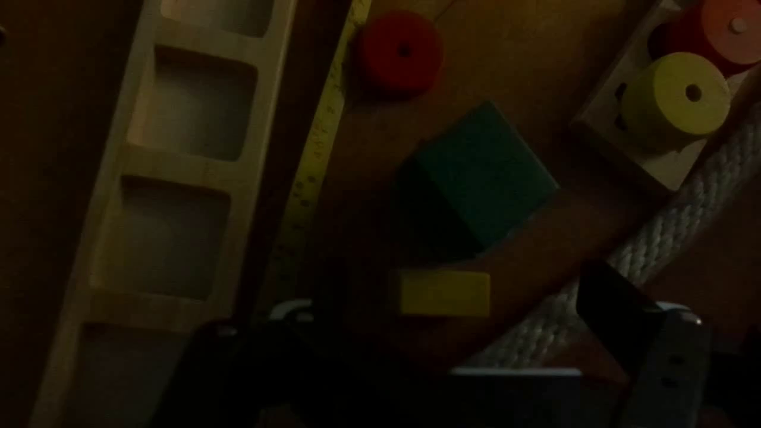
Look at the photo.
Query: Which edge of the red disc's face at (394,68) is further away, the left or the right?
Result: right
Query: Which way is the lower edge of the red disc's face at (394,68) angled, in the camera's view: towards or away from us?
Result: towards
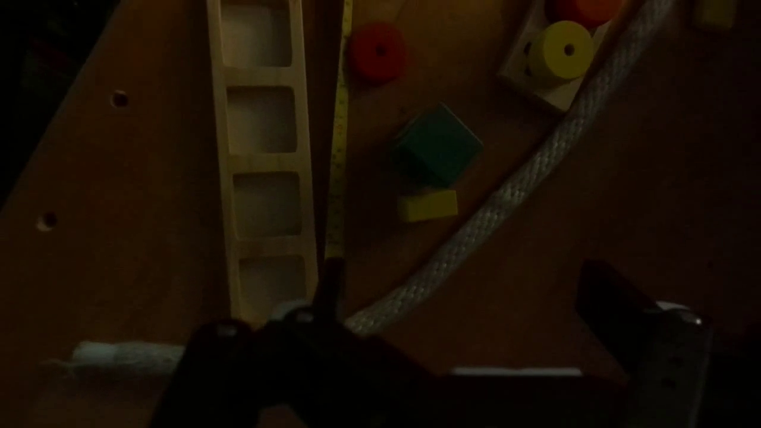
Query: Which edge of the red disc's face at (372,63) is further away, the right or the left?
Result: right
